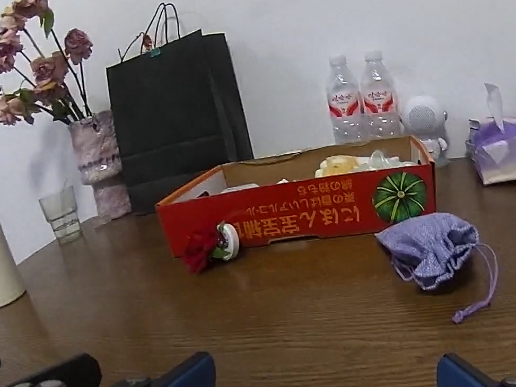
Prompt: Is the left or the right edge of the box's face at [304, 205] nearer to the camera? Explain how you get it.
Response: Normal (right, down, forward): x=-0.26, y=0.31, z=-0.92
Result: Right.

